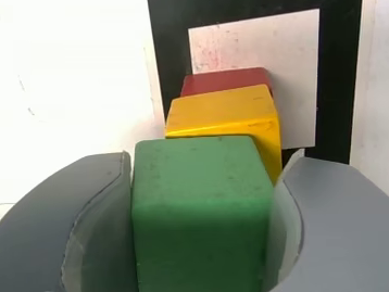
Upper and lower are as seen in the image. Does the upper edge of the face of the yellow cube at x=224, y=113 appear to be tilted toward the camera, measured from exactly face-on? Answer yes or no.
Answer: no
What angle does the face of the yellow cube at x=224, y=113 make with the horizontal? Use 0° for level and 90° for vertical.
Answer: 89 degrees
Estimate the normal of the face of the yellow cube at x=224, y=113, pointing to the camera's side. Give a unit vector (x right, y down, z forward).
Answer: x=-0.07, y=-0.91, z=-0.41
